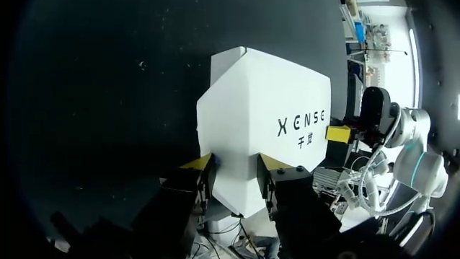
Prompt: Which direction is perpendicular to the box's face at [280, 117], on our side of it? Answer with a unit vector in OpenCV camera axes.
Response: (0.59, 0.22, -0.78)

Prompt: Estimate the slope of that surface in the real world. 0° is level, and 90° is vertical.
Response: 1°

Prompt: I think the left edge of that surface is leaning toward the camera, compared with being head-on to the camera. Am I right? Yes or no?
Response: yes

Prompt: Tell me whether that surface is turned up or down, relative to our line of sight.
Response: down

